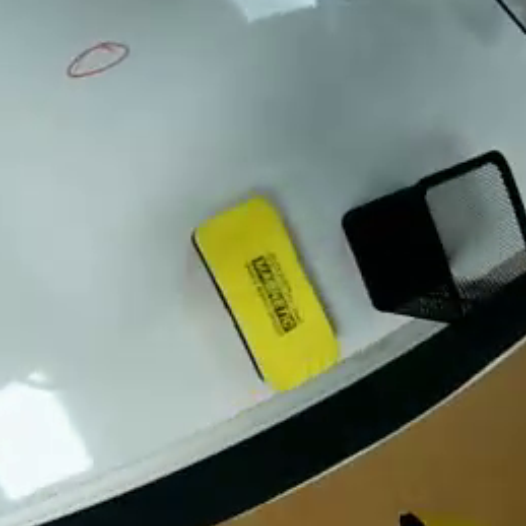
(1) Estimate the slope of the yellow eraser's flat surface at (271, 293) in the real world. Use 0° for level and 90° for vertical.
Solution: 1 degree.
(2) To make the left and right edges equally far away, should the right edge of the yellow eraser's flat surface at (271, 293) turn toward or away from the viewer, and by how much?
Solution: Turn it 16 degrees toward the viewer.
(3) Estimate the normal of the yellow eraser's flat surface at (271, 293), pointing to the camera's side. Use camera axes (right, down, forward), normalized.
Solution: x=0.25, y=-0.07, z=-0.96
